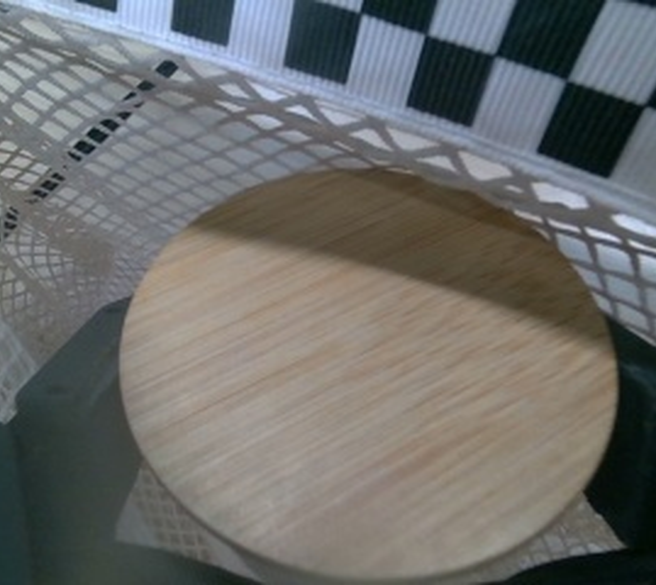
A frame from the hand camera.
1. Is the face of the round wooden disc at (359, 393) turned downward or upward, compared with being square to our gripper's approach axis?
Upward
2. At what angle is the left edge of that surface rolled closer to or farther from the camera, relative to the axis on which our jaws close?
0°
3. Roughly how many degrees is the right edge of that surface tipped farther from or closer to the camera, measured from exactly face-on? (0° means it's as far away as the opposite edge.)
Farther from the camera by 7°
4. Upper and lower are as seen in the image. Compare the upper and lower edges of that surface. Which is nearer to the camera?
The lower edge
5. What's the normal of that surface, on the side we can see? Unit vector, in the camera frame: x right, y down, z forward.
x=0.07, y=-0.41, z=-0.91
